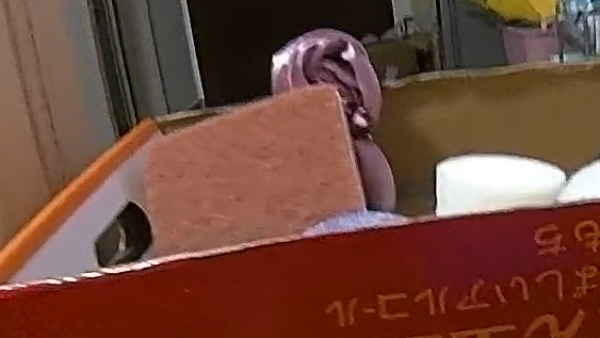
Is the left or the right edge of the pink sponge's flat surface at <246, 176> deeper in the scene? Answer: the left edge
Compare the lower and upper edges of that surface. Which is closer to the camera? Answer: the lower edge
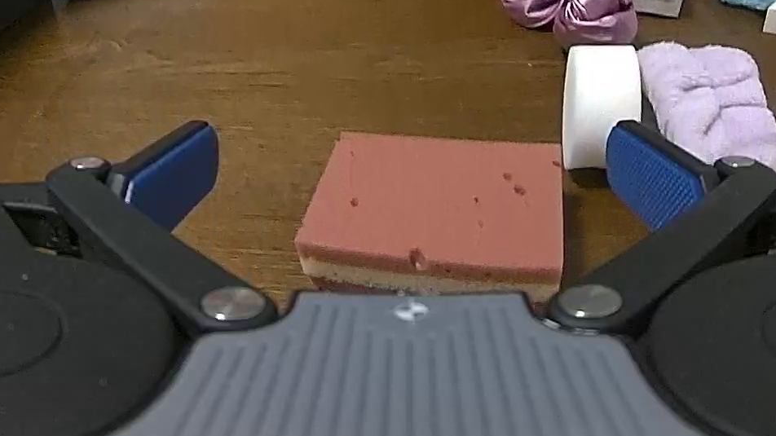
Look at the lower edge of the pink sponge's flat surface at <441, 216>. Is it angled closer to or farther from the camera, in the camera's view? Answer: closer
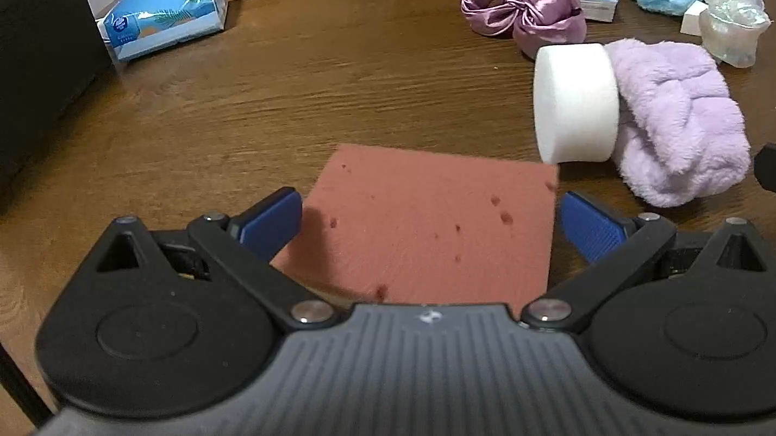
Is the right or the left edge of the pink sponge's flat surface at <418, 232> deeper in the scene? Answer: the left edge
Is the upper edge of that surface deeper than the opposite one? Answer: yes
